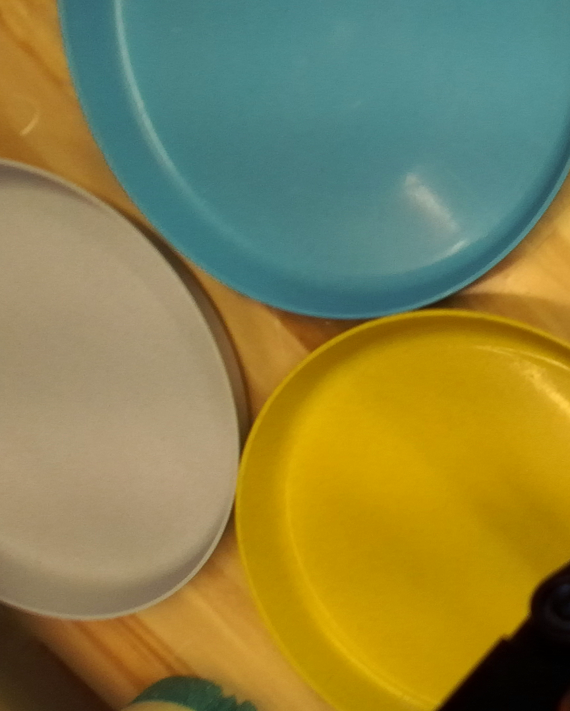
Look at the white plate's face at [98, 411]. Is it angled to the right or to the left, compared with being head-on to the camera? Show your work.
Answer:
Normal (right, down, forward): (-0.56, 0.23, -0.80)
Result: left
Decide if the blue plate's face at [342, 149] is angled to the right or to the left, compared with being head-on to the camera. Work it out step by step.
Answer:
Normal (right, down, forward): (-0.56, 0.23, -0.80)
Result: left
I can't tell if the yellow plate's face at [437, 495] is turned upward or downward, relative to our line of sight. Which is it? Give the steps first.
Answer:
Normal (right, down, forward): (-0.56, 0.23, -0.80)
Result: down
